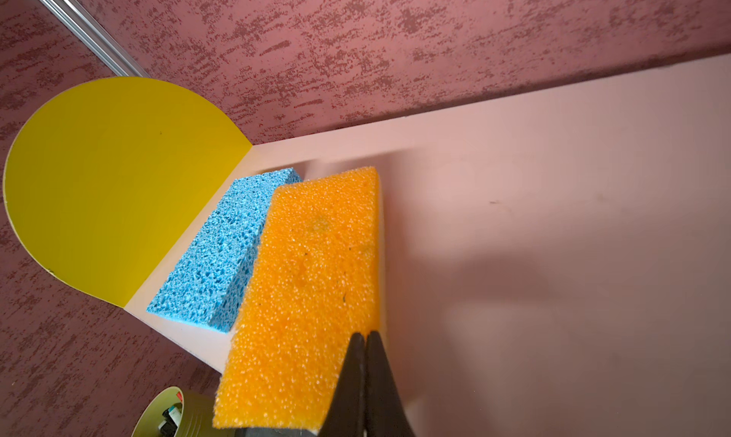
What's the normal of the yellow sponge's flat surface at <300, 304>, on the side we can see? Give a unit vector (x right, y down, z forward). [-0.23, -0.63, -0.74]
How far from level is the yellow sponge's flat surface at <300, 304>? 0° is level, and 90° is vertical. 10°
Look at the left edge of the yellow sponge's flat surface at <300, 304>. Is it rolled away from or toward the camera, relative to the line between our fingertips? away
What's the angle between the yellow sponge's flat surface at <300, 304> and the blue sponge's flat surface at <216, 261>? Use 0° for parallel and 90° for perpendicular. 10°
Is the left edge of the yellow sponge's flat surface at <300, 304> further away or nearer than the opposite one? further away
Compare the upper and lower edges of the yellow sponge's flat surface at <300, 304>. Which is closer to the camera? lower
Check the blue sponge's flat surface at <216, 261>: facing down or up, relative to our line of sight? up
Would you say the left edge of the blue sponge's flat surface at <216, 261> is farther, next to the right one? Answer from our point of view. yes
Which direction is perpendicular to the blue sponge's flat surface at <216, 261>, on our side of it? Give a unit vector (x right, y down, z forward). [-0.41, -0.59, -0.70]
